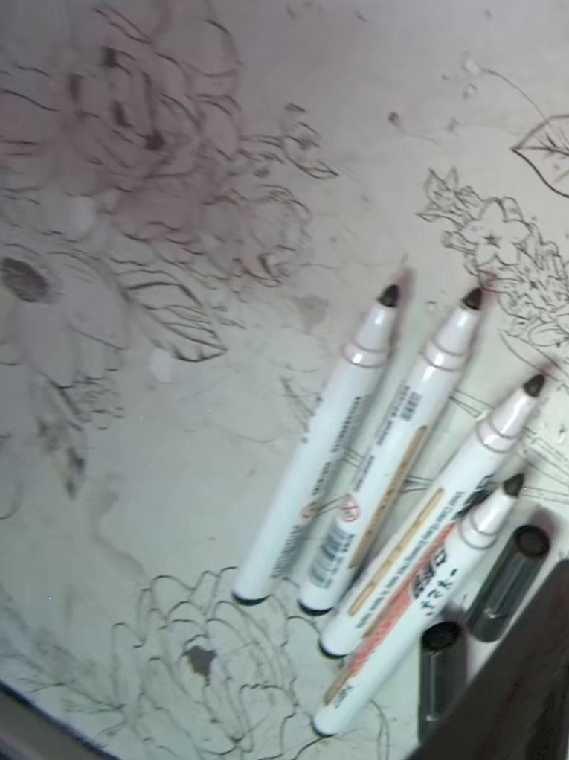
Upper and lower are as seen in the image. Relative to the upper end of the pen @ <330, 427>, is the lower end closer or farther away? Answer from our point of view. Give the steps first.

Ends: lower <247, 603>; upper <397, 285>
Axis, upper to lower (right, down, forward): [-0.25, 0.76, 0.60]
Result: Farther away.

